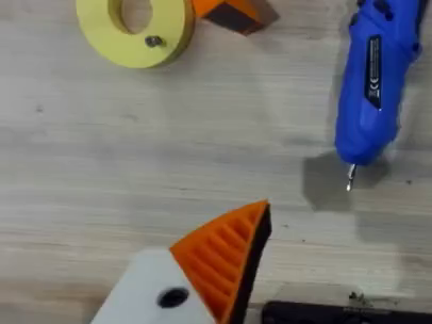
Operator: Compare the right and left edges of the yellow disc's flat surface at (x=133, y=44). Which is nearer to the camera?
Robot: Right.
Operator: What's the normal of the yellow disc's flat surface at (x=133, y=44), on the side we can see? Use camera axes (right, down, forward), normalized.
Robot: [-0.36, 0.22, -0.91]
